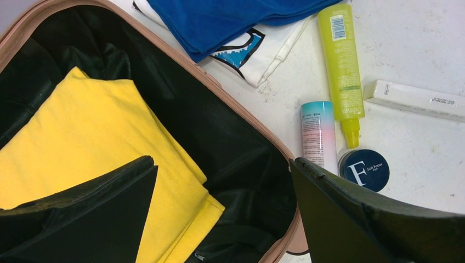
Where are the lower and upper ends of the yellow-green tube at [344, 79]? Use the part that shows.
[355, 147] and [332, 5]
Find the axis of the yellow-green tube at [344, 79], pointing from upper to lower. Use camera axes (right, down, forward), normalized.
[0.14, 0.99, -0.03]
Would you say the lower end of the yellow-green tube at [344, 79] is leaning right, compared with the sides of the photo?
Yes
